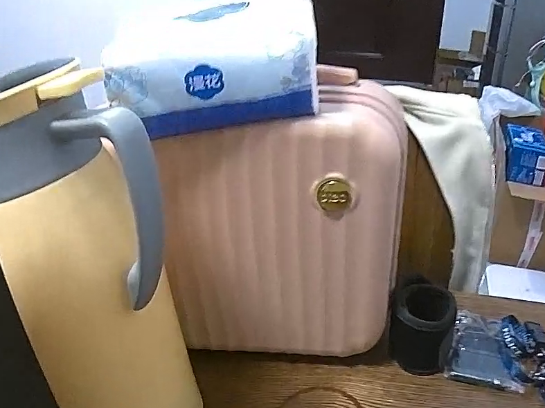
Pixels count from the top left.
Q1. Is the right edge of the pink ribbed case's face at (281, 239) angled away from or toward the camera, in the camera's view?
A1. Toward the camera

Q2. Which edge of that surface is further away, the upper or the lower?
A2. The lower edge

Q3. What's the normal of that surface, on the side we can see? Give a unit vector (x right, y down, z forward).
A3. [-0.18, 0.44, -0.88]

